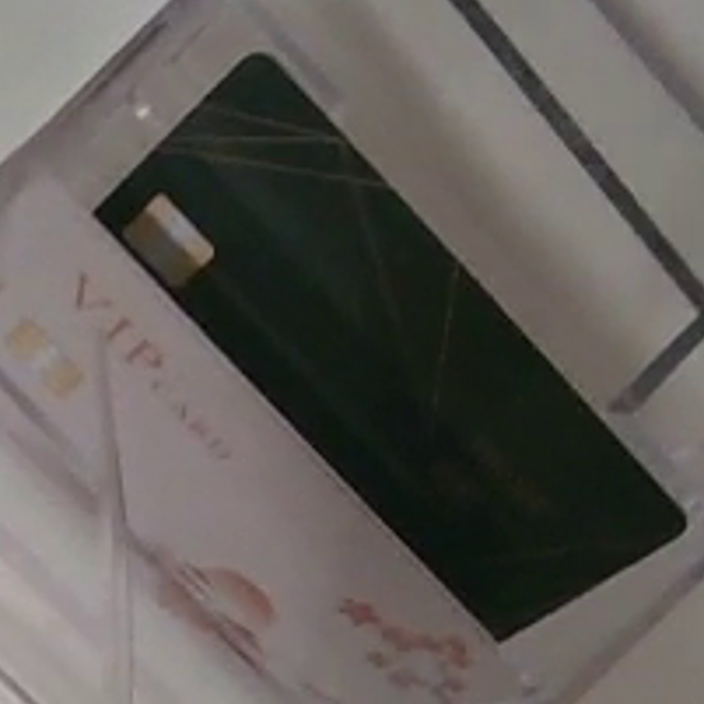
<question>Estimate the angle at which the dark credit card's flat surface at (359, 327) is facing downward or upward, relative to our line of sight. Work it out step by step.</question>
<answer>Normal (right, down, forward): x=-0.03, y=0.28, z=-0.96
Result: 16° down</answer>
